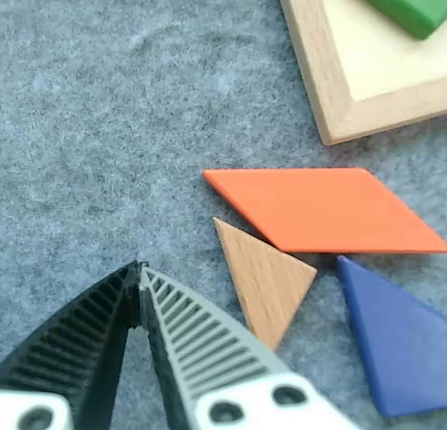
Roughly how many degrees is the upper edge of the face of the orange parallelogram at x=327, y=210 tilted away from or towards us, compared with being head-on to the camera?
6 degrees away
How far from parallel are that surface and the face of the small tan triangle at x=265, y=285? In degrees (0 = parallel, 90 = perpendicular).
1 degree
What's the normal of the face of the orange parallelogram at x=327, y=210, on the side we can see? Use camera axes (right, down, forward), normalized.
[0.04, -0.09, -1.00]
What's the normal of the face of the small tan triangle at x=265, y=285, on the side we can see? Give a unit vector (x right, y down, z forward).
[0.05, -0.08, -1.00]
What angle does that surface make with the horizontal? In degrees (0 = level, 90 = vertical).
1 degree
